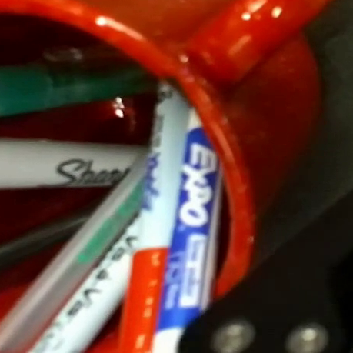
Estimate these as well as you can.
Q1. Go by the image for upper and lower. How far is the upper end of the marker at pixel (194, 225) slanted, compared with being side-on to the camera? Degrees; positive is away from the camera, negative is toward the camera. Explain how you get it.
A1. Ends: upper (207, 111); lower (180, 352)
Axis, lower to upper (right, down, forward): x=0.08, y=-0.90, z=0.42
Result: 22

